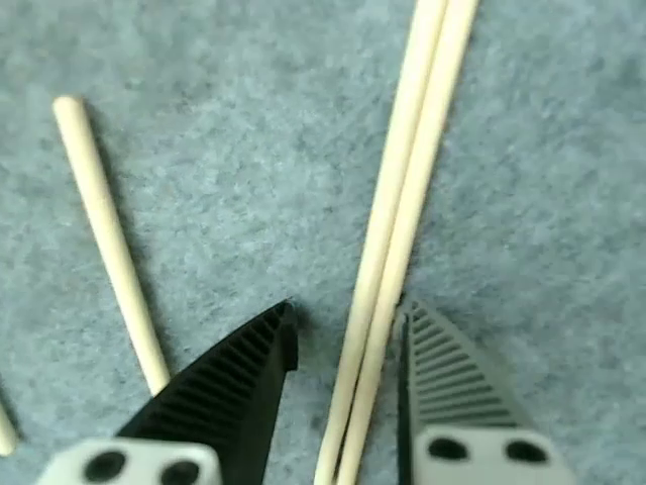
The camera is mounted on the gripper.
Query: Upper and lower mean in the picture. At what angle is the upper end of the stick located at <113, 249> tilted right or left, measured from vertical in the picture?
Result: 18 degrees left
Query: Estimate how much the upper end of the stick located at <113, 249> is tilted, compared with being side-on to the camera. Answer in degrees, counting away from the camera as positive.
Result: -23
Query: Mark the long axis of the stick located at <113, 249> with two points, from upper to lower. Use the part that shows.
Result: <63, 96> and <160, 392>
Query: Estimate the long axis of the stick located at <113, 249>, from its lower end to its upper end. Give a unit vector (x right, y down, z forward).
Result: (-0.10, -0.90, -0.43)
